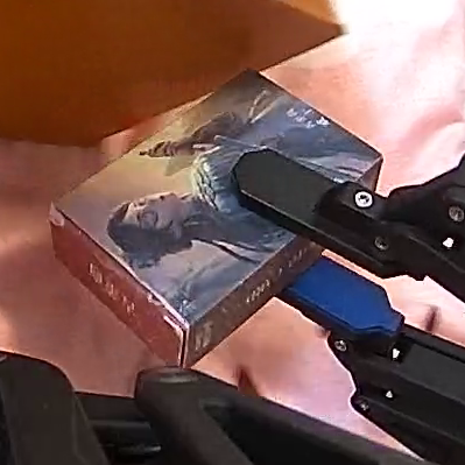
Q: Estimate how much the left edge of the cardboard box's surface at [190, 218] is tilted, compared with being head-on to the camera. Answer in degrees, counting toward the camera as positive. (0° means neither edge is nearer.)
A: 5
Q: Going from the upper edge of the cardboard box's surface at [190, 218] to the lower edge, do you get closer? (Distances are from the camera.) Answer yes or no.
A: Yes.
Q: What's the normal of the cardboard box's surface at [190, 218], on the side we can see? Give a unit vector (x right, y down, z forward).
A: x=0.11, y=-0.54, z=-0.83
